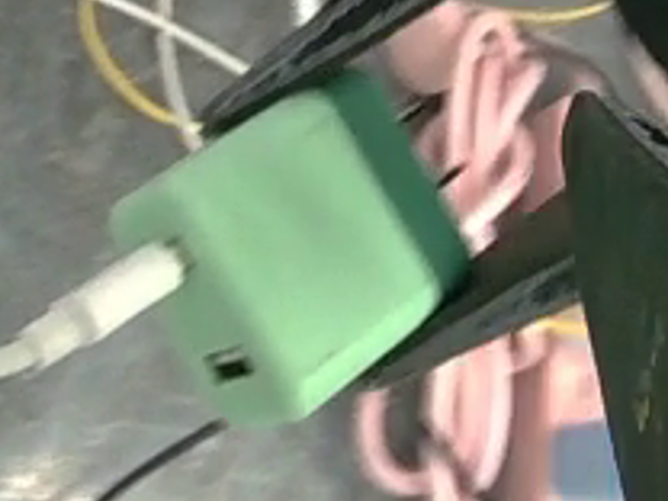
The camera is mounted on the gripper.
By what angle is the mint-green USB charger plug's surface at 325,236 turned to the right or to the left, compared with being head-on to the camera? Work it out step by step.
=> Normal (right, down, forward): [0.53, -0.19, -0.83]
Result: 32 deg right
